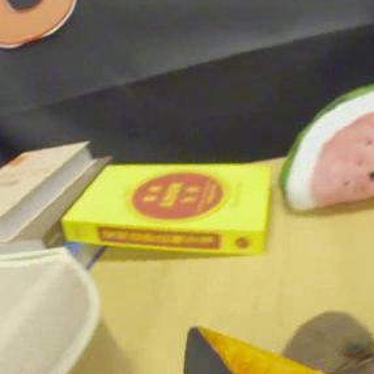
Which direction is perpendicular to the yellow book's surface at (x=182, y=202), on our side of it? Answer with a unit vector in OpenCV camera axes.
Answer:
(-0.11, -0.86, -0.50)
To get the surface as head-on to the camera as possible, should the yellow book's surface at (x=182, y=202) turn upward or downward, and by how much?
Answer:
Turn it 57 degrees downward.
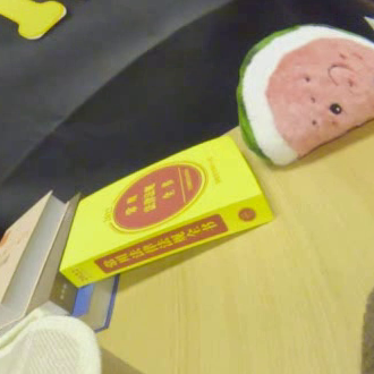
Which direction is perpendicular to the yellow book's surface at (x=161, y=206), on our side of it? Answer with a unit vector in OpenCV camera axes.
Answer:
(-0.47, -0.74, -0.48)
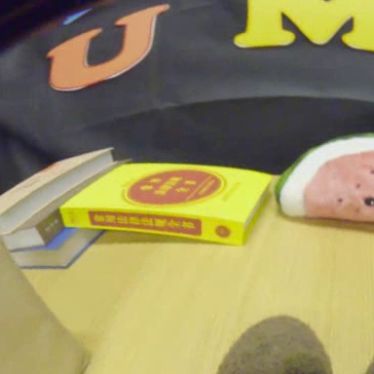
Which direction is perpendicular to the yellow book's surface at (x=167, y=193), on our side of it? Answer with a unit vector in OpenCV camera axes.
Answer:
(-0.03, -0.91, -0.42)
